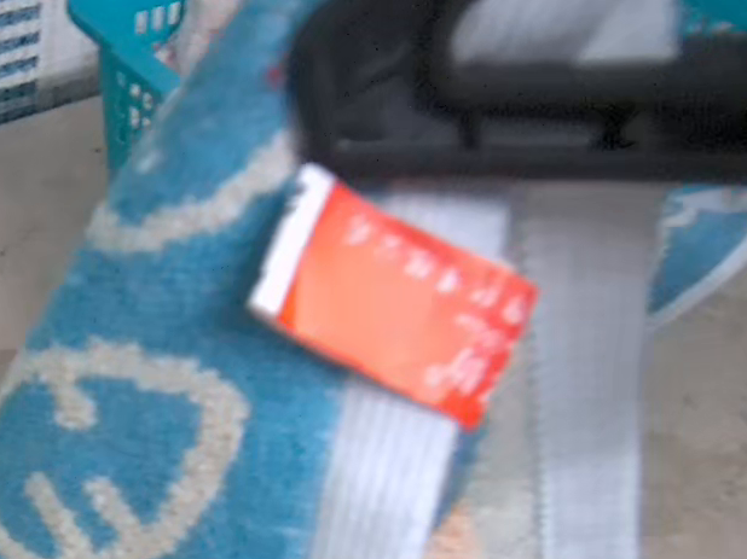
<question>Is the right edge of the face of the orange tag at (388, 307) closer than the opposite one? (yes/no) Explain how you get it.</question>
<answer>Normal (right, down, forward): [0.34, -0.04, -0.94]
Result: no</answer>
